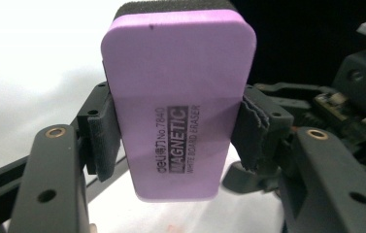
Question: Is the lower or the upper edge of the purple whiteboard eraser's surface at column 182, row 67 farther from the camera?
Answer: The lower edge.

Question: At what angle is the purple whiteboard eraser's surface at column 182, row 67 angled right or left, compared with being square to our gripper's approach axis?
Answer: 3 degrees left.

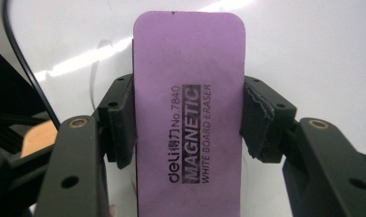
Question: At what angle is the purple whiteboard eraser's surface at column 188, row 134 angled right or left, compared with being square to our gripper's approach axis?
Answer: 5 degrees right.

